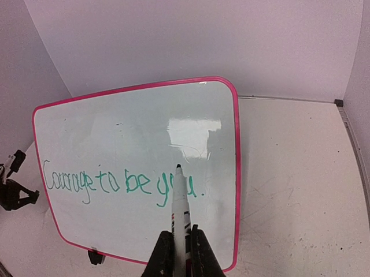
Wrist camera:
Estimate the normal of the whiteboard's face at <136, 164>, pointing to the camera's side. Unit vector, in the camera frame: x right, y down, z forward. x=-0.23, y=0.15, z=-0.96
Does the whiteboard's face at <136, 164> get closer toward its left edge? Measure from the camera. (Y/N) N
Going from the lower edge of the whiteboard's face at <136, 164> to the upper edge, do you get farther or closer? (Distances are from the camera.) closer
